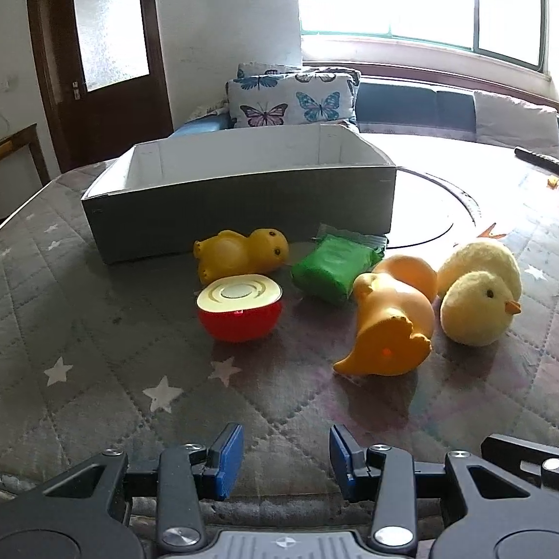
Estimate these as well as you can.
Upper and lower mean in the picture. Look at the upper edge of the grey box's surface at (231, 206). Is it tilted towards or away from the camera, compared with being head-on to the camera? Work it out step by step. Normal (right, down, forward): x=0.11, y=0.61, z=-0.78
Result: towards the camera
